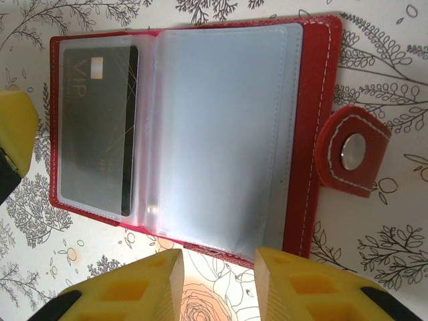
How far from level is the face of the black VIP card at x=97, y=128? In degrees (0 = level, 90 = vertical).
1 degree

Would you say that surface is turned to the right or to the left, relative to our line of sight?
to the left

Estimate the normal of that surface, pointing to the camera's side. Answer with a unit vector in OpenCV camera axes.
(-0.41, 0.09, -0.91)

